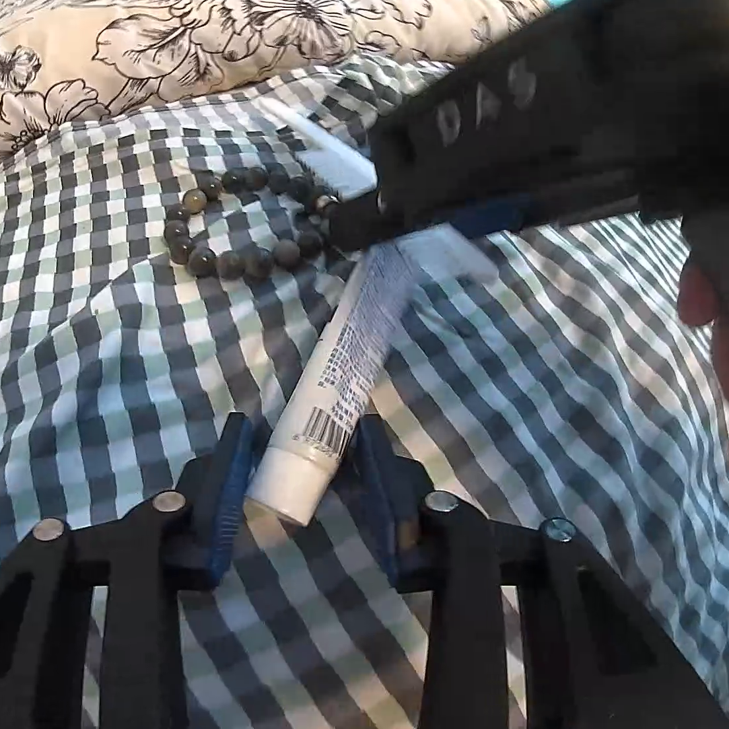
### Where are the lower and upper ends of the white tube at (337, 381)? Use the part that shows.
(272, 513) and (398, 246)

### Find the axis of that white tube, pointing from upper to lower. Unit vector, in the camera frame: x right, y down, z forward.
(-0.33, 0.77, -0.54)

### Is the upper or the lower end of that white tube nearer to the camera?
lower

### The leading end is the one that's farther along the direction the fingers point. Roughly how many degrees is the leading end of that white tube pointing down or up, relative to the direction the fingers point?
37 deg up

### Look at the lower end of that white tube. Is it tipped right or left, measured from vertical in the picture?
left

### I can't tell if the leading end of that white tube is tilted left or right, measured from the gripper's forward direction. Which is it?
right

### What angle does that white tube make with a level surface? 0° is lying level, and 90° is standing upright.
1 deg

